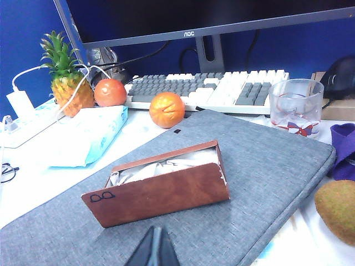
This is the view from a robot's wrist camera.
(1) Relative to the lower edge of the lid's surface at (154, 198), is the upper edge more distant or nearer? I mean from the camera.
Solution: Nearer
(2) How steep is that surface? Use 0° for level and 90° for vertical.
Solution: 89°
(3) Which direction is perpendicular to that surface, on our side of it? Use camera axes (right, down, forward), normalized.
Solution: x=-0.02, y=0.53, z=-0.85
